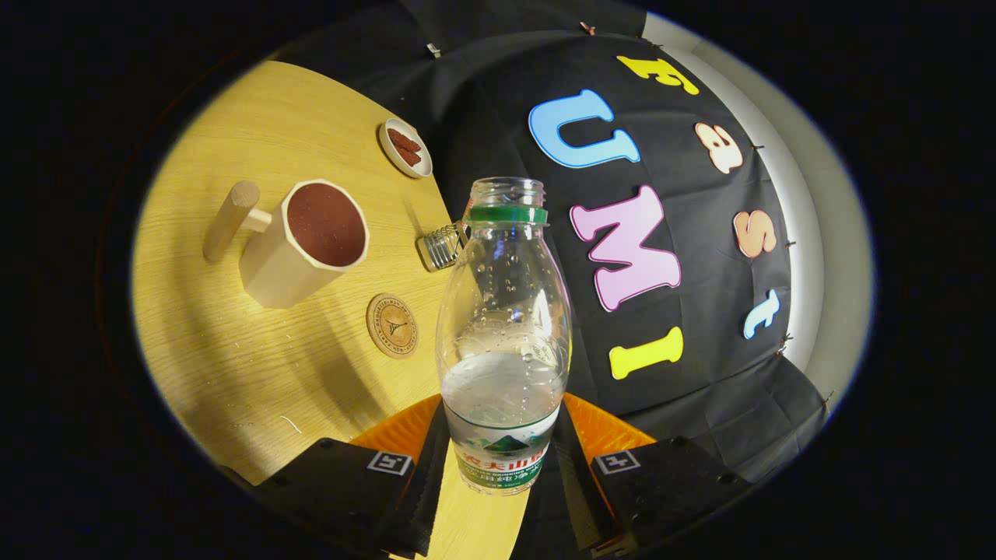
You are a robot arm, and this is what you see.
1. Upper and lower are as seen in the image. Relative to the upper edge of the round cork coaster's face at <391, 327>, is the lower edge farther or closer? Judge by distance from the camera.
Closer
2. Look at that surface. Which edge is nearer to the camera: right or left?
Left
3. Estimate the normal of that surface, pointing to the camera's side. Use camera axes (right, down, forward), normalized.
x=0.81, y=-0.48, z=-0.33
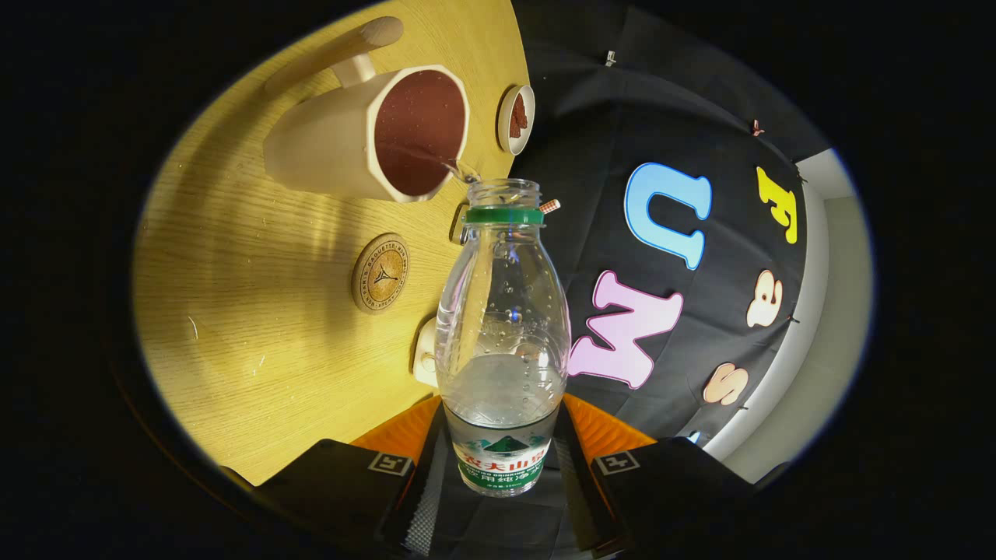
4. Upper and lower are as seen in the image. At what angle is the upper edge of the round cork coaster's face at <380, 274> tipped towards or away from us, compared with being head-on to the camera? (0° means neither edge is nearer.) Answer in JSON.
{"direction": "towards", "degrees": 10}
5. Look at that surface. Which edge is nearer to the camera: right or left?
Left
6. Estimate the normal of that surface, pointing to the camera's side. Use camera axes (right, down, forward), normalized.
x=0.96, y=0.13, z=-0.26
